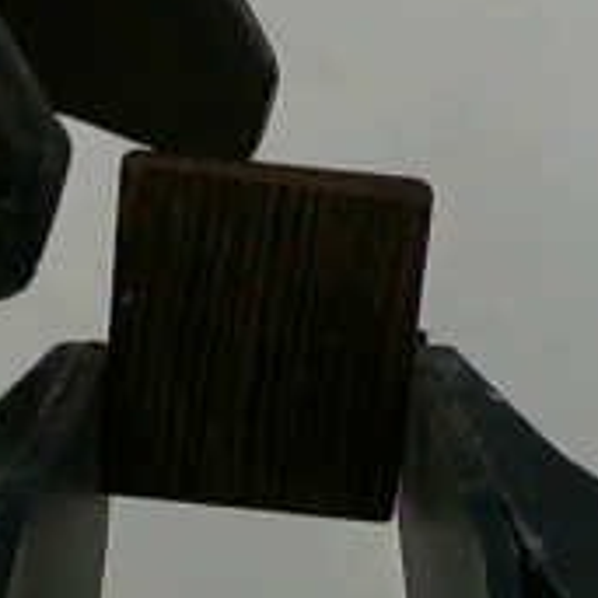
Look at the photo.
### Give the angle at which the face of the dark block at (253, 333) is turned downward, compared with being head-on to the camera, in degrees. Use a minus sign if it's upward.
17

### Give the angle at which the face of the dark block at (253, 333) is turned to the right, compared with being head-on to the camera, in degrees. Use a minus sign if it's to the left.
-3

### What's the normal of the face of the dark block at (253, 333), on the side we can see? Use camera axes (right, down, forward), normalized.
[-0.02, 0.27, -0.96]

